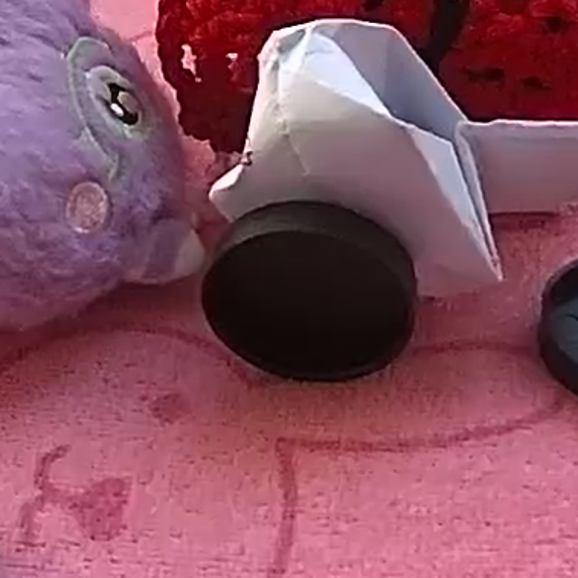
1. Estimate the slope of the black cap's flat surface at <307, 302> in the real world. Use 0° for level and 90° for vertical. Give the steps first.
Normal (right, down, forward): [-0.17, 0.63, -0.76]
Up: [0.00, -0.75, -0.67]
Result: 88 deg.
